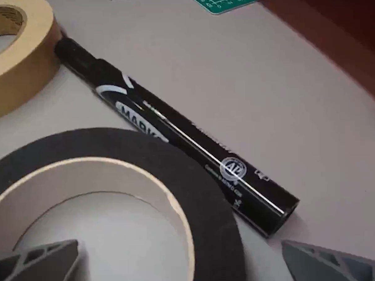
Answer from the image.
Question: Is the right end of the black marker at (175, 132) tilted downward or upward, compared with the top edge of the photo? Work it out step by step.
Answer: Ends: right (287, 218); left (57, 43)
Result: Down.

